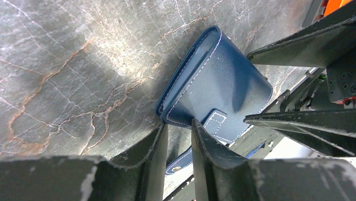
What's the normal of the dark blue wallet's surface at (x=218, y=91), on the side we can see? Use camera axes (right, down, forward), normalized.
[0.45, 0.47, -0.76]

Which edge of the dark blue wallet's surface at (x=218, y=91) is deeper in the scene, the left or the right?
right

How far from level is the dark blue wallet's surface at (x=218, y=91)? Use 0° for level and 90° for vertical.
9 degrees

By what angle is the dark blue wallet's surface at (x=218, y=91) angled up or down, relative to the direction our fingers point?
18 degrees up

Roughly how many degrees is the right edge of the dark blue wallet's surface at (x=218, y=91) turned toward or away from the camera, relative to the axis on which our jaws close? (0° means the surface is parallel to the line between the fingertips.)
27 degrees away

